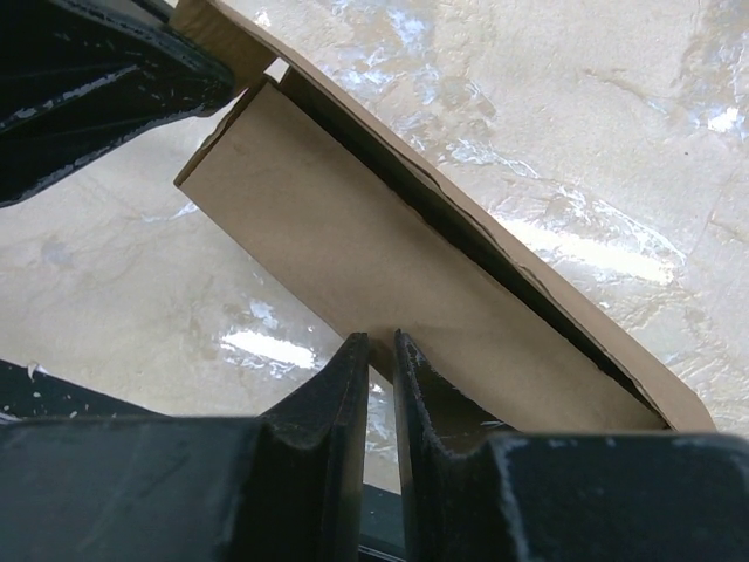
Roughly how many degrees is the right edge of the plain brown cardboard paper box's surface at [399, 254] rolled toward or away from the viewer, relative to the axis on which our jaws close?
6° toward.

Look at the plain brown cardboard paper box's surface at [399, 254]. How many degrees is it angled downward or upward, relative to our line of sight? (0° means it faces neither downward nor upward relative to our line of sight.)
4° up.

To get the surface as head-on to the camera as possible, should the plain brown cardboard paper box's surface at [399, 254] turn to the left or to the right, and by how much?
Turn it 4° right.

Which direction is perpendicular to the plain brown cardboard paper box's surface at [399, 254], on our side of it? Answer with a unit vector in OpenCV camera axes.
x=-0.13, y=-0.01, z=-0.99

